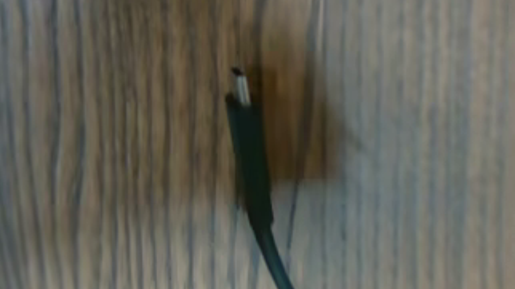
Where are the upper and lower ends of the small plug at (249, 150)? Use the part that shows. (235, 69) and (263, 229)
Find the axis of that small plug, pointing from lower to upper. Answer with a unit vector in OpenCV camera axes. (-0.15, -0.93, -0.34)
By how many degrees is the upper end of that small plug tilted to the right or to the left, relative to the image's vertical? 10 degrees to the left
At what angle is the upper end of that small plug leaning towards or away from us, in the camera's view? 21 degrees towards us
